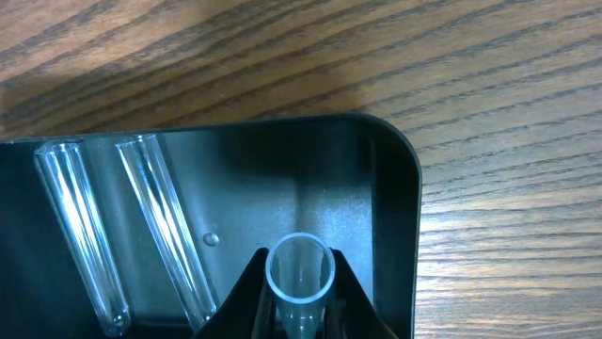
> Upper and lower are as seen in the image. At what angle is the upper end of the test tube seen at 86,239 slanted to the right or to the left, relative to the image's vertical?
21 degrees to the left
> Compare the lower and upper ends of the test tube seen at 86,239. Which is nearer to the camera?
the upper end
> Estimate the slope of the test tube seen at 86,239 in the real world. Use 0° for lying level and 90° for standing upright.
1 degree
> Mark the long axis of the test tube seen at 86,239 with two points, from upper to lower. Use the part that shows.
50,142 and 122,334
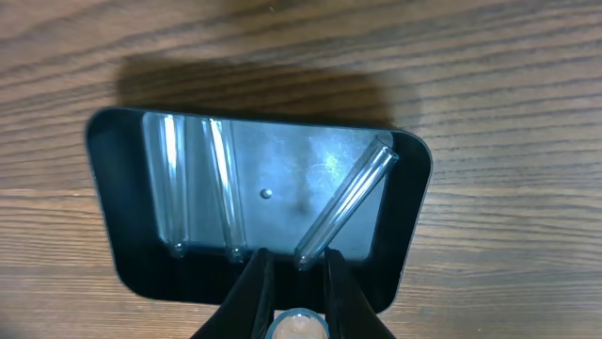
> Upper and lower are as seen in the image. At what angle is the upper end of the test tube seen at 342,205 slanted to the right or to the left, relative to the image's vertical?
37 degrees to the right
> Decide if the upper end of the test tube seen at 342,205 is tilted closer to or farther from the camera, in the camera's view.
closer to the camera
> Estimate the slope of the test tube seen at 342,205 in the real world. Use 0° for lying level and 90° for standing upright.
2 degrees
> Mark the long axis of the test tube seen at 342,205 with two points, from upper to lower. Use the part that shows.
387,144 and 296,267
